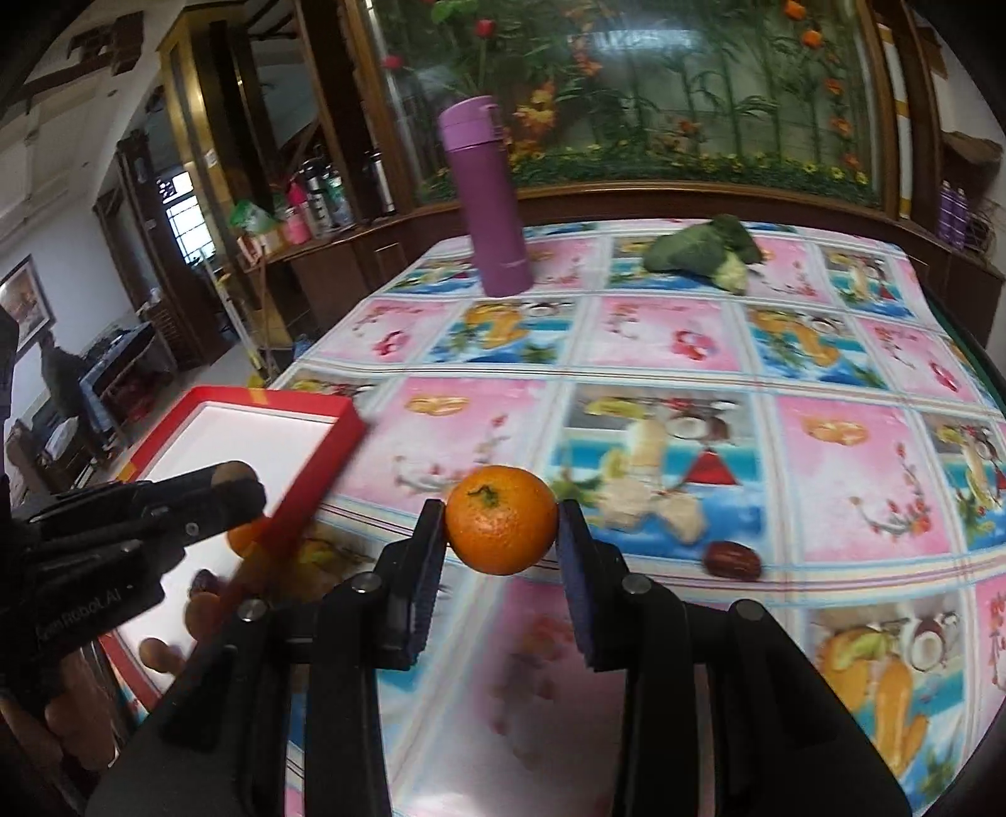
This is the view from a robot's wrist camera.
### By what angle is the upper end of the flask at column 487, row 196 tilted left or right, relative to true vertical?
0°.

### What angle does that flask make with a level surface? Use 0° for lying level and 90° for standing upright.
87°.

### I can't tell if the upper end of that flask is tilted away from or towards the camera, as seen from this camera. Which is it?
Towards the camera.

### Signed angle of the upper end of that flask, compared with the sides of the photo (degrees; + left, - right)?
13

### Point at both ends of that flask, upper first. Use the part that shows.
column 463, row 99 and column 509, row 296

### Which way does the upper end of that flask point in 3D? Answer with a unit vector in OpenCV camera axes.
x=-0.19, y=-0.73, z=-0.66

